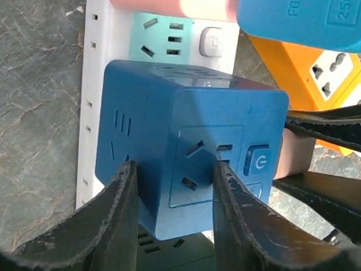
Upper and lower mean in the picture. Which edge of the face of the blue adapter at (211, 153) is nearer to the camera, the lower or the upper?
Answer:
upper
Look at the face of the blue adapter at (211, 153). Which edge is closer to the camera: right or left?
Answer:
left
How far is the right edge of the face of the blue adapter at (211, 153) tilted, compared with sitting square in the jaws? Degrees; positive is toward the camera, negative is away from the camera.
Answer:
-31
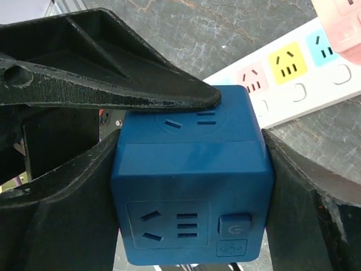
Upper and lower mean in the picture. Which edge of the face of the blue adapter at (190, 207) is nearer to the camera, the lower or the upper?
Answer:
upper
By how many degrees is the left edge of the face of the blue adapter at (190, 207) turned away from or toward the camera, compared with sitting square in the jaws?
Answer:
toward by 2 degrees
